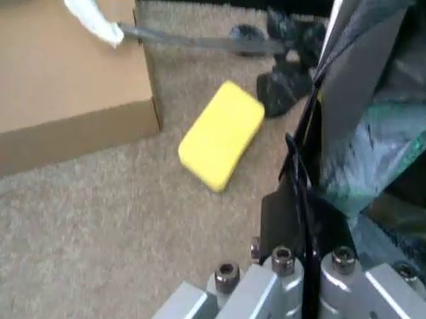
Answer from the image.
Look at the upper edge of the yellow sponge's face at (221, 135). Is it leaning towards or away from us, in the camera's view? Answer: away
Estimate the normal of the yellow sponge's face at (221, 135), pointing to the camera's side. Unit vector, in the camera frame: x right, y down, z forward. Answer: [-0.02, -0.42, -0.91]
